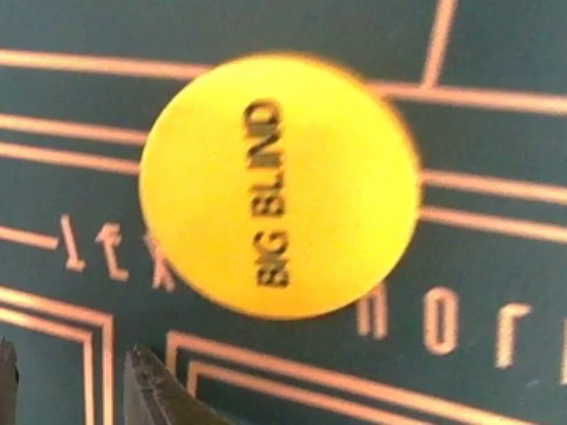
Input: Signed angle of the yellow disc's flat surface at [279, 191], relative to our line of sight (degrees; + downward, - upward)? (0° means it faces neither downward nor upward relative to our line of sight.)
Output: 21
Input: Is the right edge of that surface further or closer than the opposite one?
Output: closer
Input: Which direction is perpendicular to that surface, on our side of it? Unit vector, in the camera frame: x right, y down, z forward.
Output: [-0.20, 0.37, -0.91]
